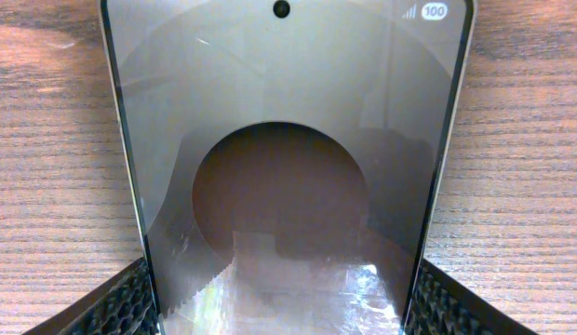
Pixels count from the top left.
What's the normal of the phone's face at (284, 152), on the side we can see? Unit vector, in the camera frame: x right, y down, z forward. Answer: (-0.01, 0.36, -0.93)
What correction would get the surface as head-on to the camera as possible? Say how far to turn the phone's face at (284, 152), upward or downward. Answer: turn it up by 18 degrees
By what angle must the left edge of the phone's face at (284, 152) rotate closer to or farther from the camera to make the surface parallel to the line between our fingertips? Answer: 0 degrees
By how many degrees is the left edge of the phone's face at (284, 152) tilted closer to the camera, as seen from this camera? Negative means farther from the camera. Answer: -1
